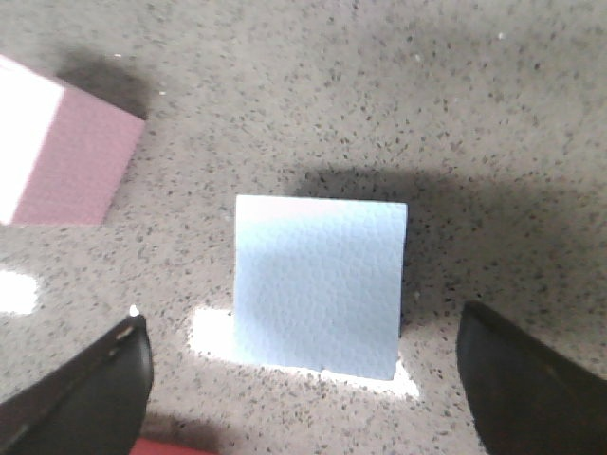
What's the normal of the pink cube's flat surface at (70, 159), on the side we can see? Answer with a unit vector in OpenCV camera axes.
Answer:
[0.88, 0.44, -0.18]
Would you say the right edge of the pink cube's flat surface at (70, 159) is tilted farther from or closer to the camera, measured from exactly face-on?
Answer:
Farther from the camera.
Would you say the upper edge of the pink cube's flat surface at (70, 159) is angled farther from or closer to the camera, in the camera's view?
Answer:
Closer to the camera.
